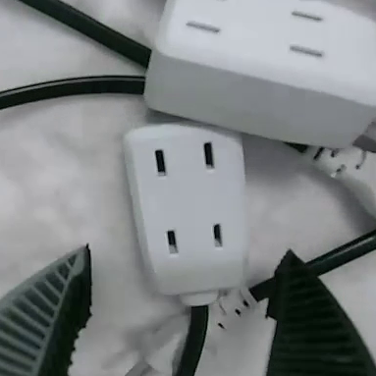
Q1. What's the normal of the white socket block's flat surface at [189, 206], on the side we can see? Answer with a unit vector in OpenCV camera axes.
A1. [0.11, 0.42, -0.90]

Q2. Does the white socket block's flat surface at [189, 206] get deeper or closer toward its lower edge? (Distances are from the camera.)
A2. deeper

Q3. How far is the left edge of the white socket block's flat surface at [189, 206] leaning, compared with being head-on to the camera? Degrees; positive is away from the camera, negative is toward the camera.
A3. -7

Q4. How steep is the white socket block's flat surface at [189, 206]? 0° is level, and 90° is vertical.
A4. 2 deg

